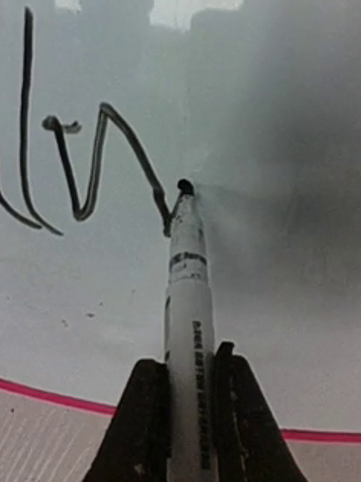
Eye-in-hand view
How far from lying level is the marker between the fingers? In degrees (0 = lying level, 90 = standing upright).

31°

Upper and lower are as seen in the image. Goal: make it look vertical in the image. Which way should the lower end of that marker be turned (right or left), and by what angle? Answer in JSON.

{"turn": "left", "degrees": 2}

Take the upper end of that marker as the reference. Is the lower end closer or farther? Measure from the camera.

closer

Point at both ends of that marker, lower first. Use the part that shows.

<195, 481> and <184, 181>

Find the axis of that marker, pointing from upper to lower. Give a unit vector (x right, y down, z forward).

x=0.01, y=0.66, z=-0.75

